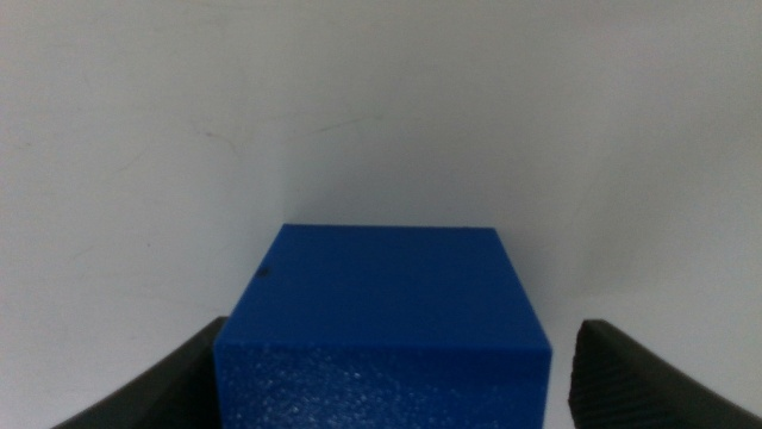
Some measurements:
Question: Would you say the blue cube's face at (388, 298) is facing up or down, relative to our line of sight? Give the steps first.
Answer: Normal (right, down, forward): (0.02, -0.94, -0.34)
Result: Up.

